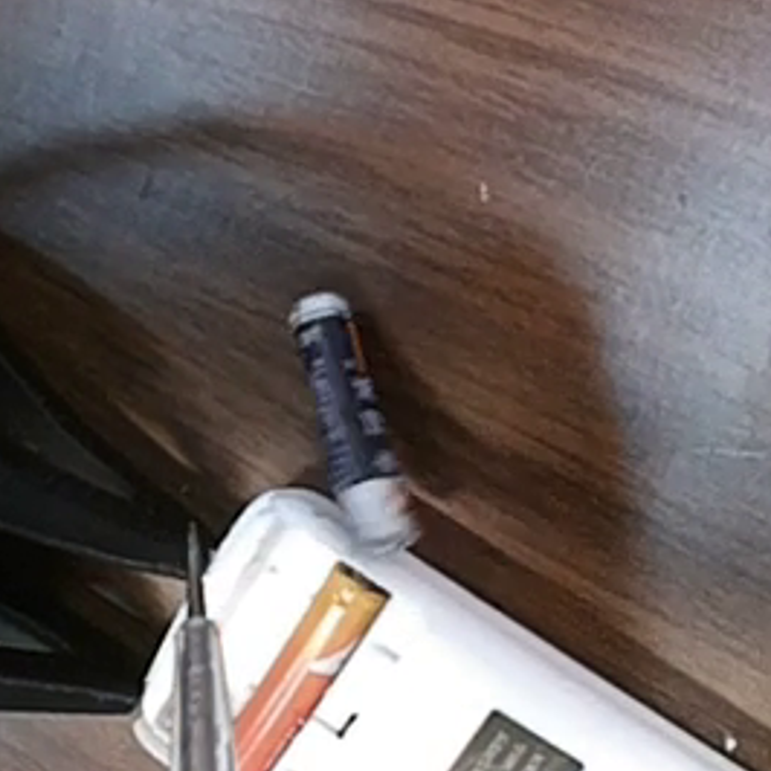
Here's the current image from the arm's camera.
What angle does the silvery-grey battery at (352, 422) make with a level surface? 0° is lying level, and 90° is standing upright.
15°
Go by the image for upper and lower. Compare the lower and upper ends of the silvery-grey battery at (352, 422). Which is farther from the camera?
the upper end
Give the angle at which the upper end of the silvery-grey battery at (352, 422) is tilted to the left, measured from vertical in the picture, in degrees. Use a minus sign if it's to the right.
16
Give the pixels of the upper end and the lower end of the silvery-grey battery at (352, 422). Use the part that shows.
(313, 293) and (389, 552)
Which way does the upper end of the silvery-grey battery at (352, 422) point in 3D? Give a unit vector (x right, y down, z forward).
(-0.29, -0.91, 0.30)
